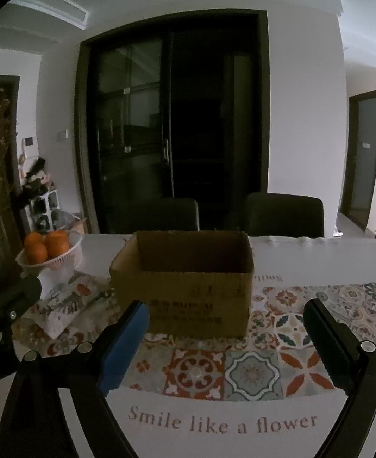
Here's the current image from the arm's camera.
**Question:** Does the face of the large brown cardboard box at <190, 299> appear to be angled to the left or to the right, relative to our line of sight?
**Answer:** Left.

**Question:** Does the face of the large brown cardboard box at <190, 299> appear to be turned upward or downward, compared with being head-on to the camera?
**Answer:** Down.

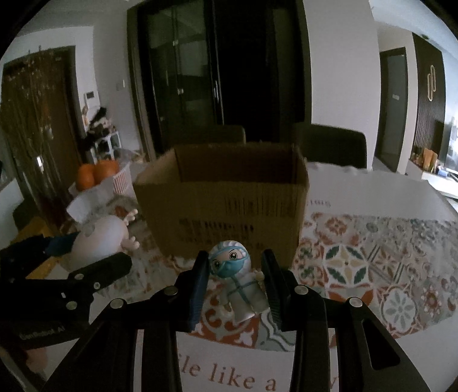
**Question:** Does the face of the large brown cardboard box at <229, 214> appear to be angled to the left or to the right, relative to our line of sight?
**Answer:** Left.

